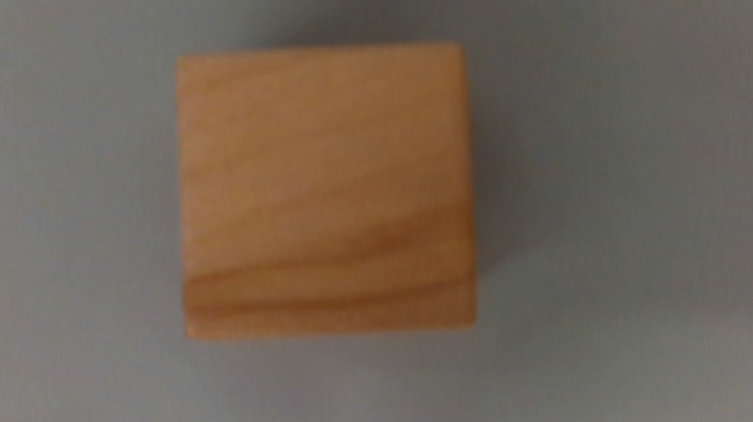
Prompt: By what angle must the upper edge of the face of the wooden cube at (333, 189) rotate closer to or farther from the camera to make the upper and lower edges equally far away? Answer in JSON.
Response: {"turn": "none", "degrees": 0}

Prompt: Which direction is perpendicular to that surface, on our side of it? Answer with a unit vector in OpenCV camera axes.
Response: (0.02, 0.01, -1.00)

